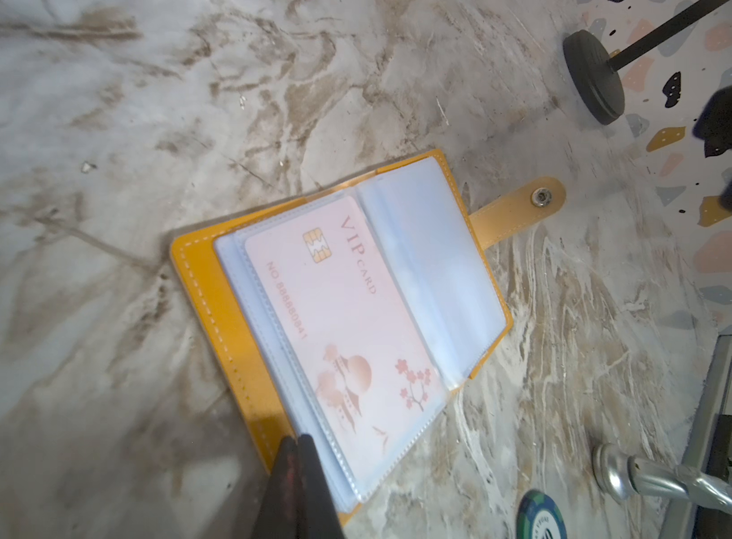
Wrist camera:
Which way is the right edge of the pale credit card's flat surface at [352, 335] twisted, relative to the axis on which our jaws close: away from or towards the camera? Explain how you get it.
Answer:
Normal (right, down, forward): x=0.65, y=-0.25, z=-0.72
Line between the fingertips: x=0.97, y=0.00, z=0.24
Result: away
